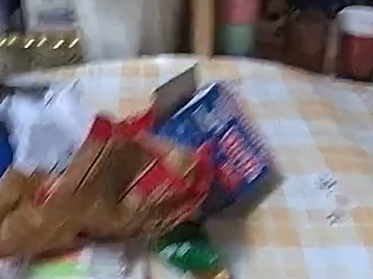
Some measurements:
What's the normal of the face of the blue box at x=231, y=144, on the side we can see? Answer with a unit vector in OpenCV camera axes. (0.64, -0.35, -0.68)
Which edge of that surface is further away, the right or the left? the right edge
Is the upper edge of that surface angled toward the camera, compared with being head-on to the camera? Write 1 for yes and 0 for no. 0
